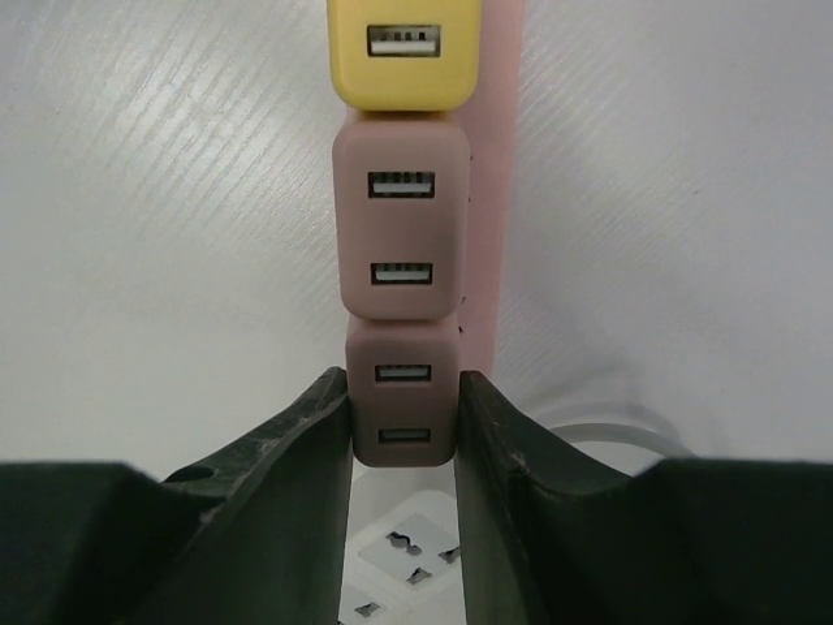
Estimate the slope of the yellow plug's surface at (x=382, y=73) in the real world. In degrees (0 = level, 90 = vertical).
2°

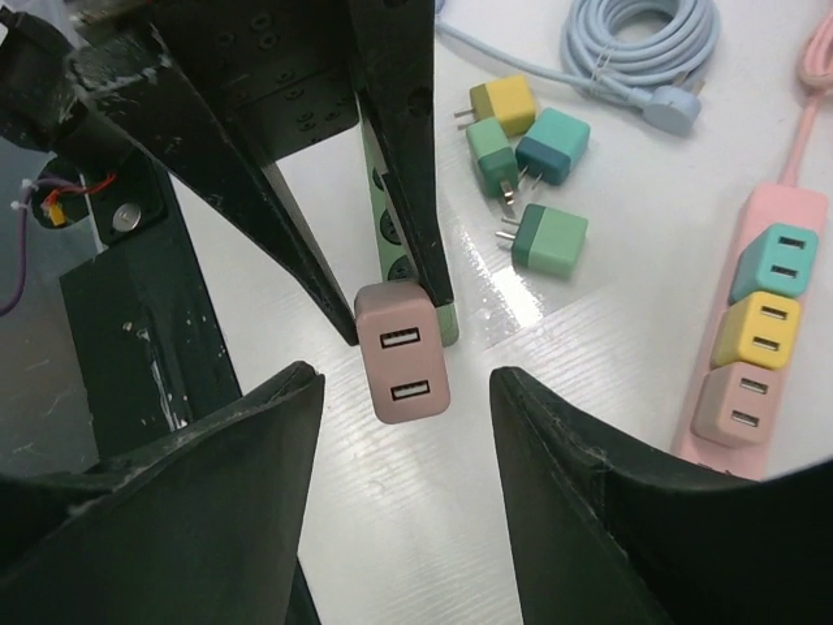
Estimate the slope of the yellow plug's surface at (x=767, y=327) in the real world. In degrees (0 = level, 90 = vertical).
0°

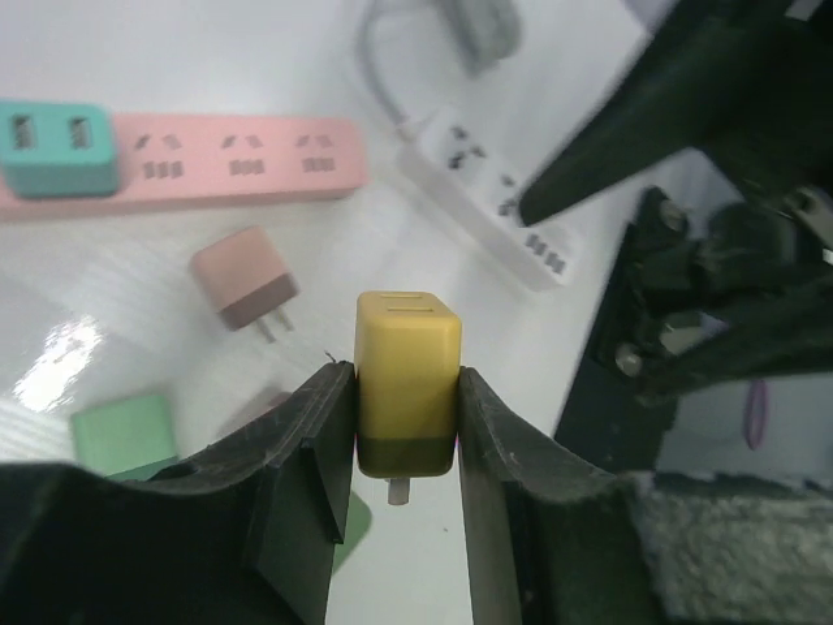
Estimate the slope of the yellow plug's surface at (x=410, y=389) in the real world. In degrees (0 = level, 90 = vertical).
29°

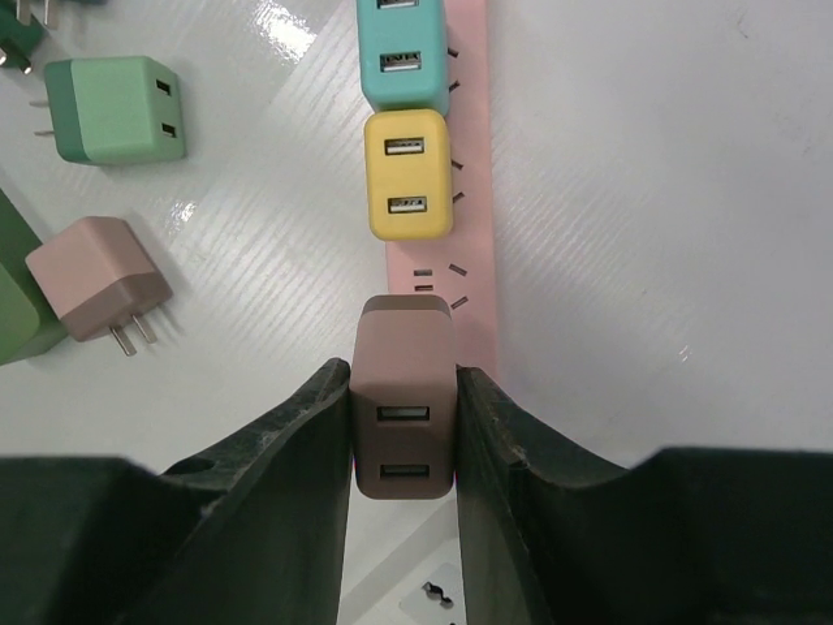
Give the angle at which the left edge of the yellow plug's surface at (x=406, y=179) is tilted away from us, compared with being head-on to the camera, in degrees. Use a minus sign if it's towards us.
5

